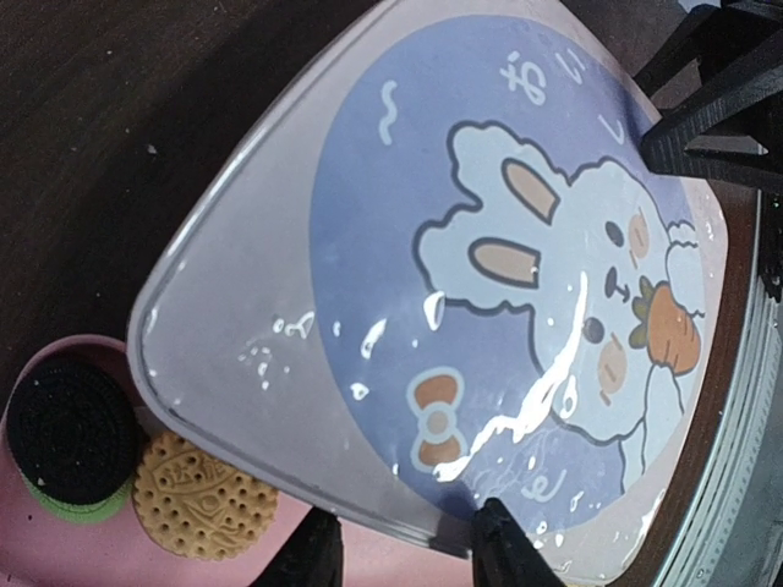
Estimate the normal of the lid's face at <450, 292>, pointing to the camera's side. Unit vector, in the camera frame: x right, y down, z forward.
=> x=0.37, y=-0.09, z=-0.93
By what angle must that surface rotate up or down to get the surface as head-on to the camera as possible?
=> Turn it 6 degrees down
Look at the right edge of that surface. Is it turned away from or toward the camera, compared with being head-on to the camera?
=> Away from the camera
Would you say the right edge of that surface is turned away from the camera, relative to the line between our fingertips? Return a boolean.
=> True
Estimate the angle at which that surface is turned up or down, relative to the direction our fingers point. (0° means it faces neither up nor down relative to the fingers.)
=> 28 degrees up
